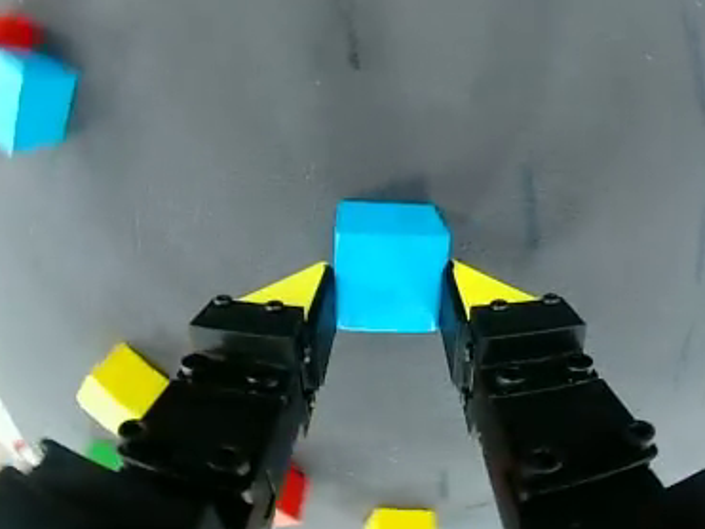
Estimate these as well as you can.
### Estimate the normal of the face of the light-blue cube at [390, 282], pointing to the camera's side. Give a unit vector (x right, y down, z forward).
(-0.06, 0.39, -0.92)

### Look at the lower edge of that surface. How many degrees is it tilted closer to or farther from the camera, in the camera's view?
Farther by 26°

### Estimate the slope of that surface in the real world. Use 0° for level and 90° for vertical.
2°

